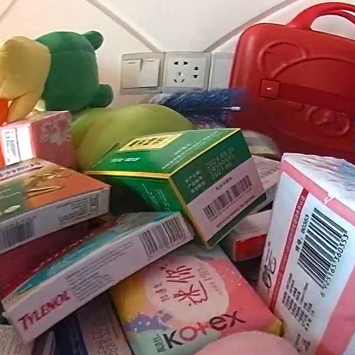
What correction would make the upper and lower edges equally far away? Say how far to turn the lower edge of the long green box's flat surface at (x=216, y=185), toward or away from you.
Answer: Turn it toward me by 6°.
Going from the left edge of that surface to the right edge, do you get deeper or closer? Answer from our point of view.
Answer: Deeper.
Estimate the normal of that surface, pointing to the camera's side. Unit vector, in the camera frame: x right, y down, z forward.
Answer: x=0.45, y=0.05, z=-0.89
